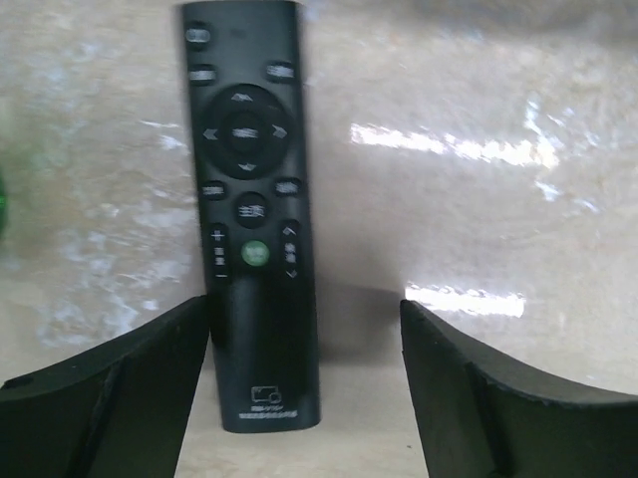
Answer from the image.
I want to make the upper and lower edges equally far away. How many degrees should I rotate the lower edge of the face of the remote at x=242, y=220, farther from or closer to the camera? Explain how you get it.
Normal (right, down, forward): [0.03, 0.18, -0.98]
Result: turn it 8 degrees closer to the camera
